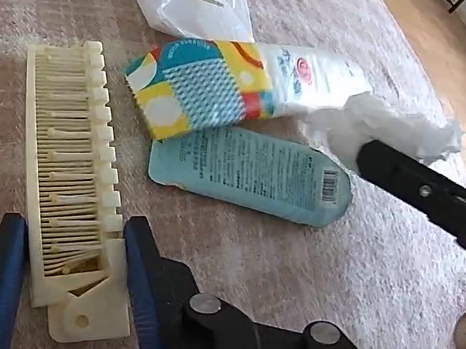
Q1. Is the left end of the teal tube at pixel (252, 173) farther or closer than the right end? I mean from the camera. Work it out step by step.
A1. Ends: left (150, 147); right (352, 199)
Axis, right to left (right, down, forward): [-0.86, -0.22, -0.46]
Result: Closer.

